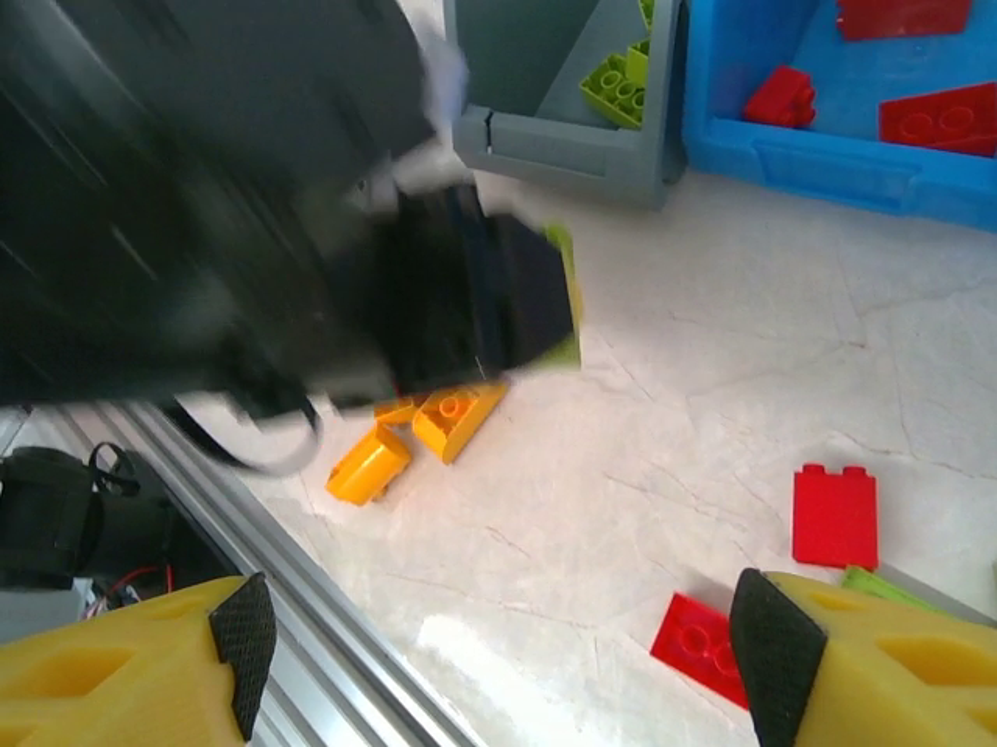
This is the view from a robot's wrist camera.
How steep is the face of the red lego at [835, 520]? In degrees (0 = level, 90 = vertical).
2°
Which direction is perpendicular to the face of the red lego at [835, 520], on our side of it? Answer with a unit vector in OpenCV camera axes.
x=-0.47, y=-0.33, z=-0.82
